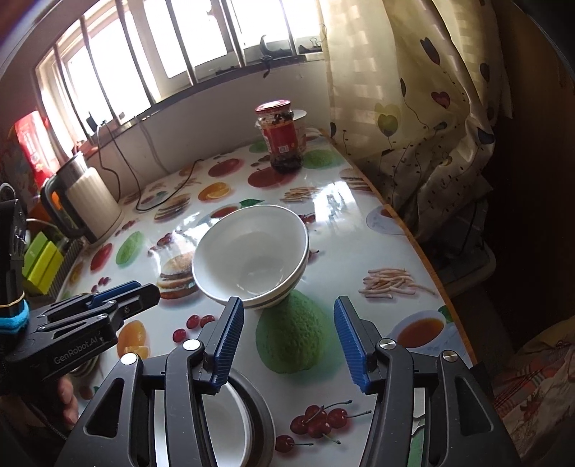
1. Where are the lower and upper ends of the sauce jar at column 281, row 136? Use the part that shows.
column 290, row 171 and column 271, row 101
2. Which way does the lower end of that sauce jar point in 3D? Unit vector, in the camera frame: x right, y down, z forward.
(0.24, 0.70, 0.68)
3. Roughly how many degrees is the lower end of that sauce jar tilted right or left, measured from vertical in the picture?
Right by 16°
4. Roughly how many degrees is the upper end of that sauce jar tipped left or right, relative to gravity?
Left by 1°
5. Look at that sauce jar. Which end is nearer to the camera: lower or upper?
Upper
